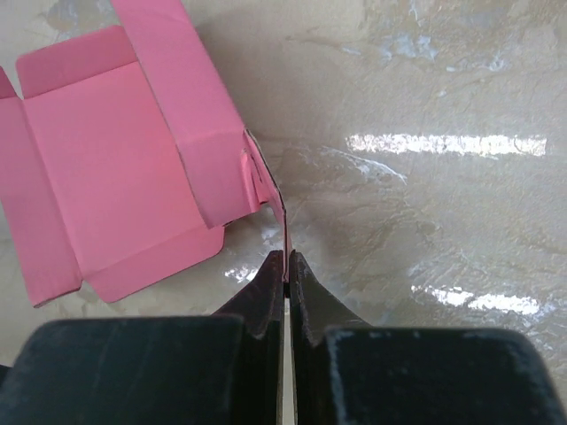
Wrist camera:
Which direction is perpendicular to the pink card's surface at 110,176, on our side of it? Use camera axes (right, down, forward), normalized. x=0.01, y=-0.27, z=-0.96
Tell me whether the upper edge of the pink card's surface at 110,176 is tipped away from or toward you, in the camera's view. Away from me.
